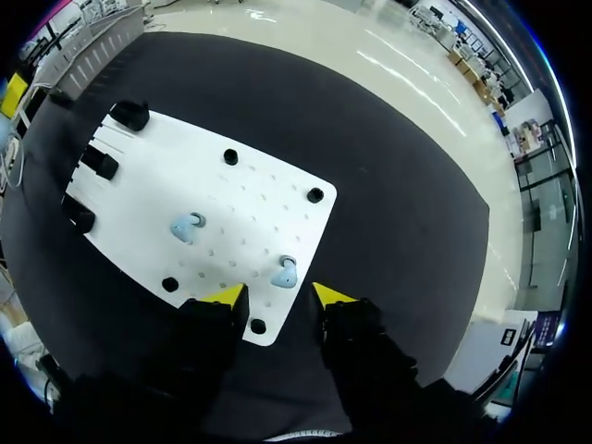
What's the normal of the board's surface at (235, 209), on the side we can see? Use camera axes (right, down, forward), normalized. [0.22, -0.13, -0.97]
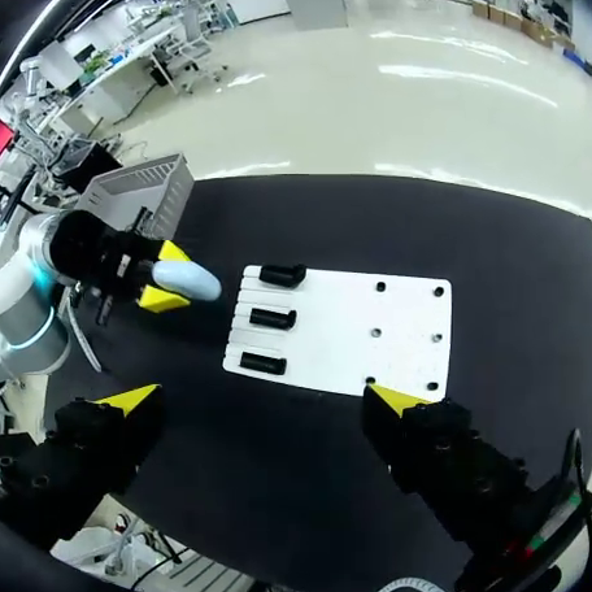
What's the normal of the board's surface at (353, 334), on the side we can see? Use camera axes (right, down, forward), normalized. [-0.22, -0.32, -0.92]
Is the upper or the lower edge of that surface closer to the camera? the lower edge
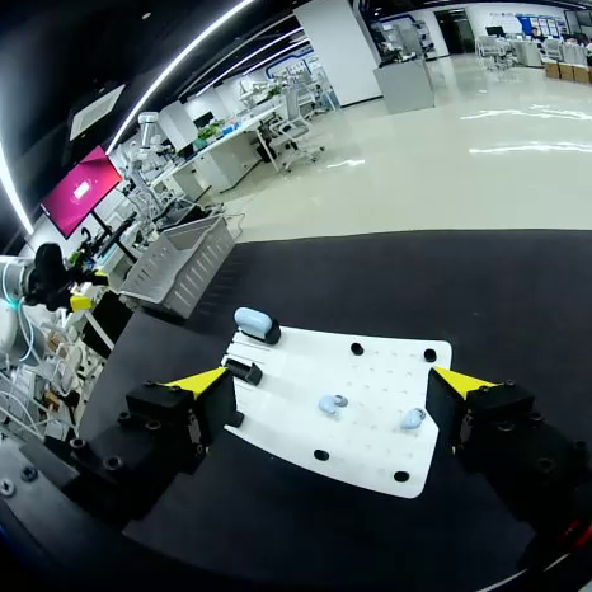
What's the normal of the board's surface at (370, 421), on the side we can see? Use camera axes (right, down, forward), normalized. [-0.47, -0.60, -0.65]
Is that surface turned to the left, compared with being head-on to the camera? yes
